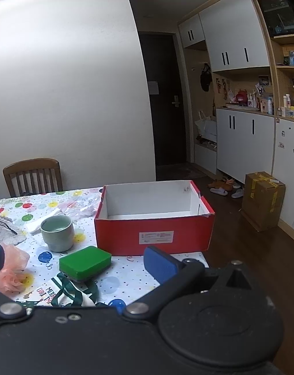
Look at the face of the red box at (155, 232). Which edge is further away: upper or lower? the lower edge
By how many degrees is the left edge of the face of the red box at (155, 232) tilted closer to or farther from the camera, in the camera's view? 6° closer to the camera
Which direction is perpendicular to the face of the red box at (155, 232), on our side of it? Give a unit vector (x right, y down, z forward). [0.07, 0.44, -0.89]
